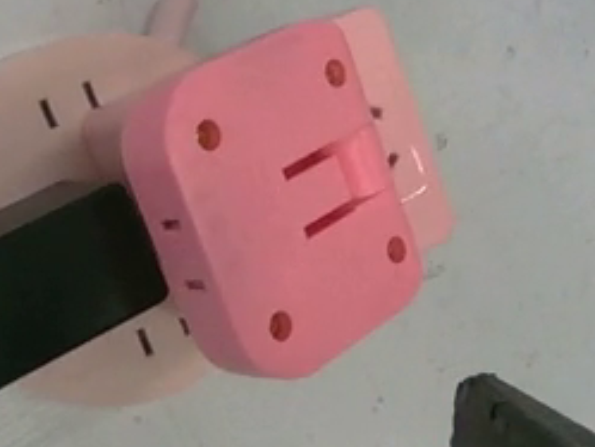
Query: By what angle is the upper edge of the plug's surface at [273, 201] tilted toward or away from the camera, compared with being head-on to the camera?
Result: away by 3 deg
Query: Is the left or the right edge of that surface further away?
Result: right
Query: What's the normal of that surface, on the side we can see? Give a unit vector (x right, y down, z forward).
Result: [0.64, -0.03, -0.77]
